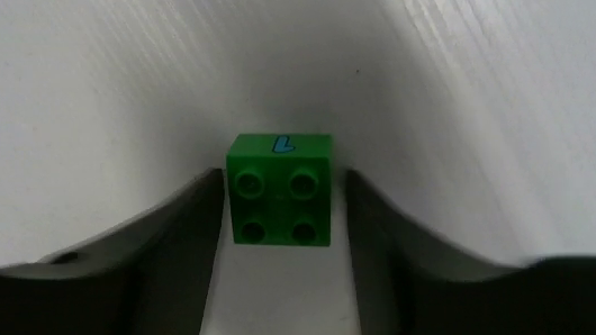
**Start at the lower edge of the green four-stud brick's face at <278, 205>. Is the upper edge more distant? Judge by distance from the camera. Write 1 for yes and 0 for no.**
0

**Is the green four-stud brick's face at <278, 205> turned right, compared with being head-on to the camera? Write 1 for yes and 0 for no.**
0

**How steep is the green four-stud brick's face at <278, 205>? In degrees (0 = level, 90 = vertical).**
1°.

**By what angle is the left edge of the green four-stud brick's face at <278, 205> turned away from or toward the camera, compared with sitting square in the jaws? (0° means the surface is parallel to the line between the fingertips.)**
Away from the camera by 5°.

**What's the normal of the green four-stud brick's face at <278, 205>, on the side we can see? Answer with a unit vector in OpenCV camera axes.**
x=-0.09, y=0.39, z=-0.92

